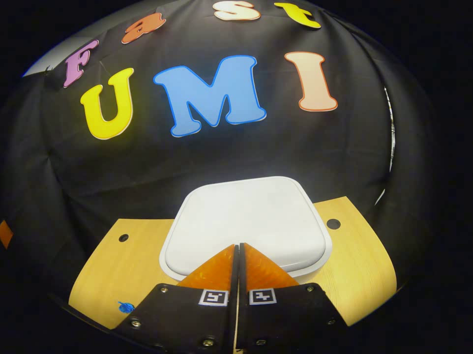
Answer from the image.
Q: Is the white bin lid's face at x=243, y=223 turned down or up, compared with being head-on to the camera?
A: up
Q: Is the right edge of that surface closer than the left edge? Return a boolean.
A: true
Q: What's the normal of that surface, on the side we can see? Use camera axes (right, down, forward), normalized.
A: x=-0.15, y=-0.88, z=-0.45
